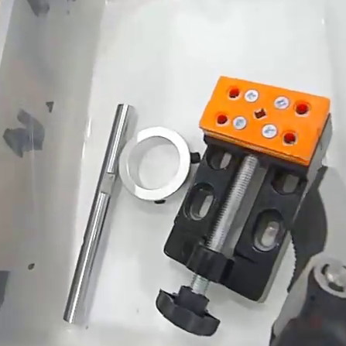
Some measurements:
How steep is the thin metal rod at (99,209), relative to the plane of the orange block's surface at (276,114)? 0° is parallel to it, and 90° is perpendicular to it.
3 deg
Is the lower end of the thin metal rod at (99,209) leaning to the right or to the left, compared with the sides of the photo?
left
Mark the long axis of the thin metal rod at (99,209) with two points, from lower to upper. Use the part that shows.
(70,323) and (125,103)
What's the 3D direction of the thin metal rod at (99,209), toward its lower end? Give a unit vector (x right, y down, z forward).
x=-0.20, y=0.95, z=-0.25
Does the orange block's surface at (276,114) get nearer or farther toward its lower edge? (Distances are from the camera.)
nearer
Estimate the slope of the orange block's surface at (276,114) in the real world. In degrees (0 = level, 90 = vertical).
1 deg
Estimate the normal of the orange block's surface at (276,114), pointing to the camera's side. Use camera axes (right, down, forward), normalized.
x=-0.28, y=-0.25, z=-0.93
